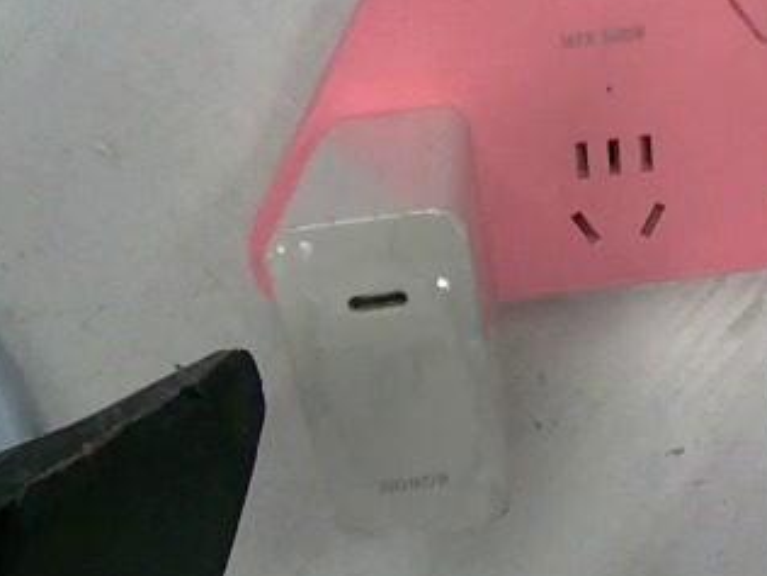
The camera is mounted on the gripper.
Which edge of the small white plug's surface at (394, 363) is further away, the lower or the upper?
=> lower
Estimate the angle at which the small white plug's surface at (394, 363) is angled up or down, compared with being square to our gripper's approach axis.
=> 30° up
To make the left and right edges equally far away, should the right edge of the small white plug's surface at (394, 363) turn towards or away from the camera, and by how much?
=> turn it 5° away from the camera
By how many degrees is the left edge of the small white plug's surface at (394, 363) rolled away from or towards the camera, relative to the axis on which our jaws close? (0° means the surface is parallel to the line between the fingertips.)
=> 5° towards
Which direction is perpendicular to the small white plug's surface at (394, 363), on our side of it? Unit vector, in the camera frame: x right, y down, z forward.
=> (-0.08, 0.37, -0.92)
